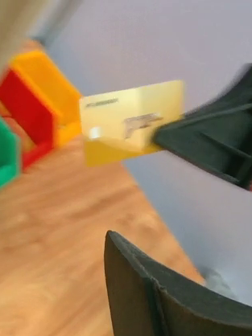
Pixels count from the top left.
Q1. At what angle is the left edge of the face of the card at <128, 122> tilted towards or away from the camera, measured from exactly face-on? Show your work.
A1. Normal (right, down, forward): x=0.39, y=0.27, z=-0.88
Result: 24 deg towards

